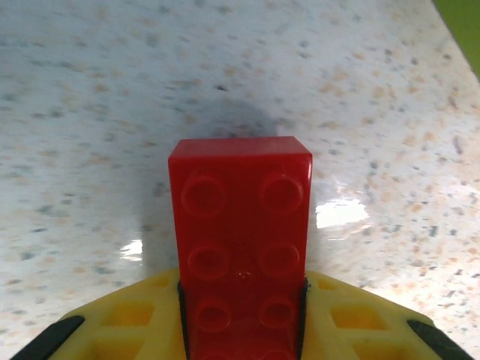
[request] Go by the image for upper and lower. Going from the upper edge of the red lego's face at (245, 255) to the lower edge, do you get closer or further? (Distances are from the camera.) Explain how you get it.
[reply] Normal (right, down, forward): [0.02, 0.27, -0.96]
Result: Further
